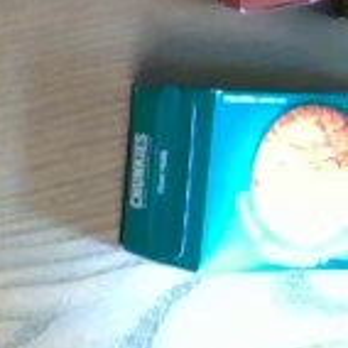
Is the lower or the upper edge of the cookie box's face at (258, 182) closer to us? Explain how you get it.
Normal (right, down, forward): x=0.72, y=0.16, z=-0.68
Result: the upper edge
